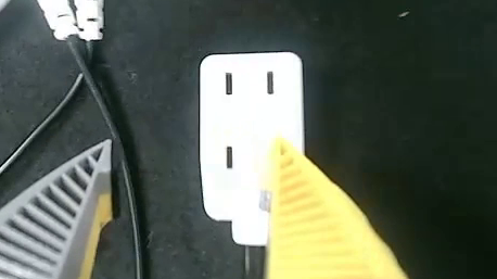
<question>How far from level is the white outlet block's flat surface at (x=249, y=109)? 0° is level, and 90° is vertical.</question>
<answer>1°.</answer>
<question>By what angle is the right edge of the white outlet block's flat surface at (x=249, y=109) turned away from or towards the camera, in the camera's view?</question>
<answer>0°.</answer>
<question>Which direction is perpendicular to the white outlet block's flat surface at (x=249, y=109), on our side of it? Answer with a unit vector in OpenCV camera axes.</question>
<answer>[-0.01, 0.01, -1.00]</answer>
